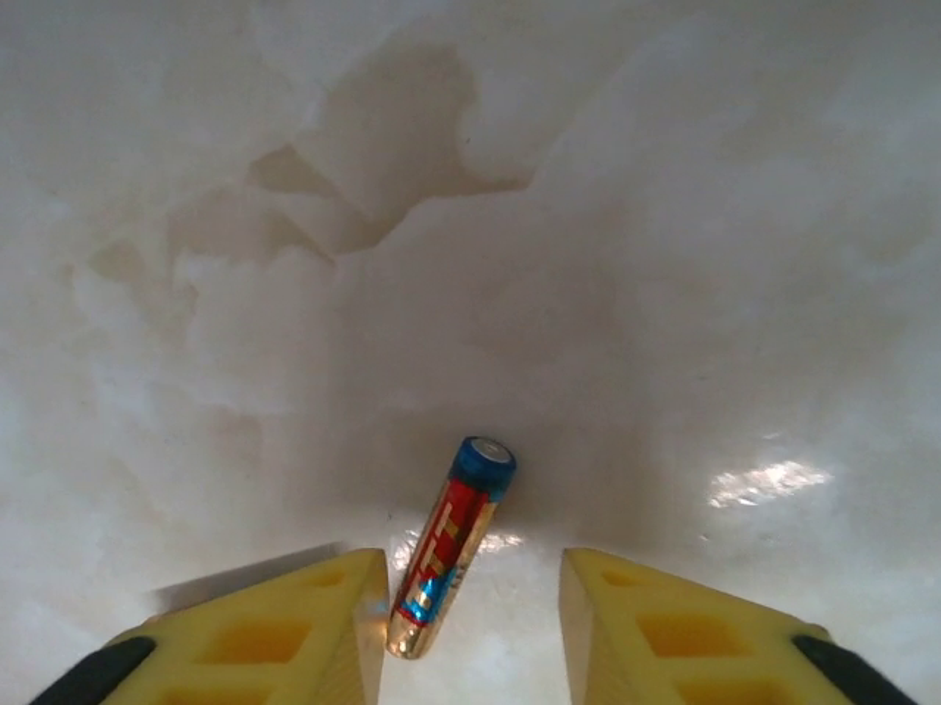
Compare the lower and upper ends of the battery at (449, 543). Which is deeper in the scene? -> The lower end
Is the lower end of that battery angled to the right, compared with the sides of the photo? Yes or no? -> No
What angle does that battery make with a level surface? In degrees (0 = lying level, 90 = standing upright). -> 0 deg
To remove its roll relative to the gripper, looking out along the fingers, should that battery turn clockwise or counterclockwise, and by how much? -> Turn it counterclockwise by 21 deg
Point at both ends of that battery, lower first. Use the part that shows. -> (400, 657) and (493, 440)
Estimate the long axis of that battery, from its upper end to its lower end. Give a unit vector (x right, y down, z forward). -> (-0.36, 0.90, 0.26)
